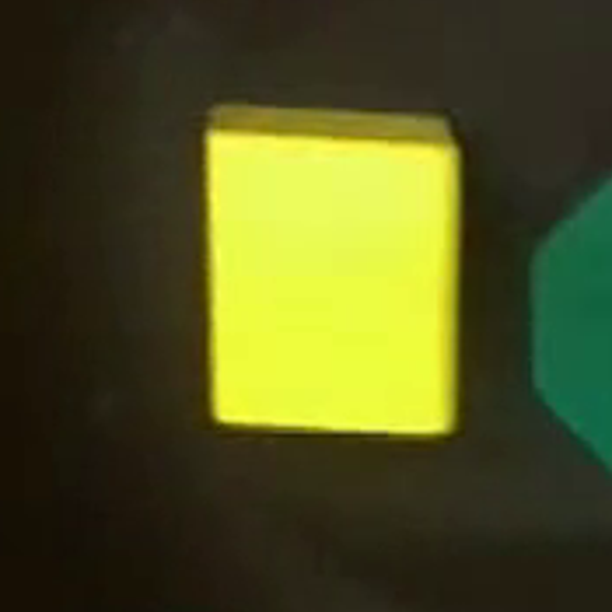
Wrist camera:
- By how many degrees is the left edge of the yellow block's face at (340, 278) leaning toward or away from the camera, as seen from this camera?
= 4° away
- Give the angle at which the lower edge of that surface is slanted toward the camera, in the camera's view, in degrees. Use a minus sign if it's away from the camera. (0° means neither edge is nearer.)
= -13
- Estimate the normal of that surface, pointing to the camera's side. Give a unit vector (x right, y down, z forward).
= x=-0.09, y=0.24, z=-0.97
